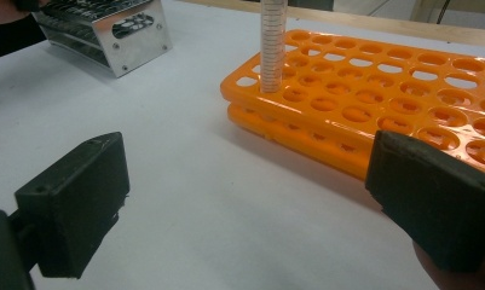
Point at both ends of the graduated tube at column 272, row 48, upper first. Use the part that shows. column 275, row 0 and column 270, row 92
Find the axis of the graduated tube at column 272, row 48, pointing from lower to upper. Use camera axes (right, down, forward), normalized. x=-0.02, y=-0.69, z=-0.72
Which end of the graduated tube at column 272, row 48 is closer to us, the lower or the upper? Upper
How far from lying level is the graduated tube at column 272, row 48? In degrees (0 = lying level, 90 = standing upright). 86 deg
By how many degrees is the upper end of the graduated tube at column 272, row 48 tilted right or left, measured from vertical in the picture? 3 deg right
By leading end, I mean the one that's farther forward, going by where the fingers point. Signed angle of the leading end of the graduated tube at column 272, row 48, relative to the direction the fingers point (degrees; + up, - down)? -62
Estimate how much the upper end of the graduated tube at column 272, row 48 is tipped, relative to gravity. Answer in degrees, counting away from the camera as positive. -1
